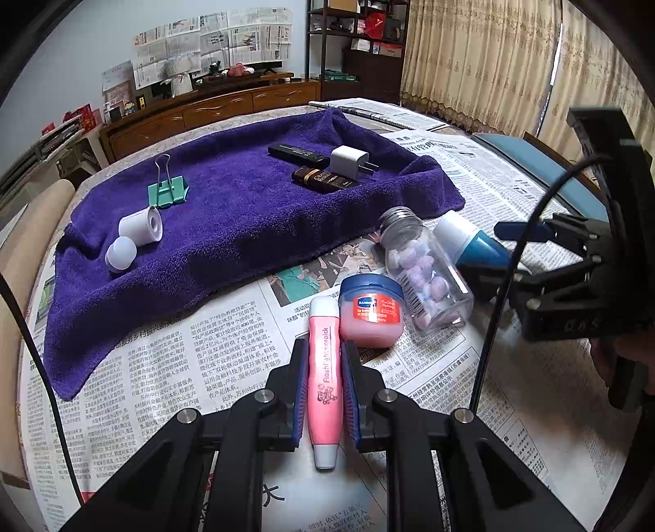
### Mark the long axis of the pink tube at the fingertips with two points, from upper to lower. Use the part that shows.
(323, 296) and (325, 469)

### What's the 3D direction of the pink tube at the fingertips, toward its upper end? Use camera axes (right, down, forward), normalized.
[-0.02, -0.80, 0.60]

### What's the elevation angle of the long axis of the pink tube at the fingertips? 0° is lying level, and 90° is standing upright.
4 degrees

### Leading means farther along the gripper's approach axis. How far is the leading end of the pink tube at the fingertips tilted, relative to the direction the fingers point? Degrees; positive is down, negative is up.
-42

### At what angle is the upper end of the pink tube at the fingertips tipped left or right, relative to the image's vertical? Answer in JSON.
{"direction": "left", "degrees": 1}

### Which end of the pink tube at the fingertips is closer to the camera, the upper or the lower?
lower

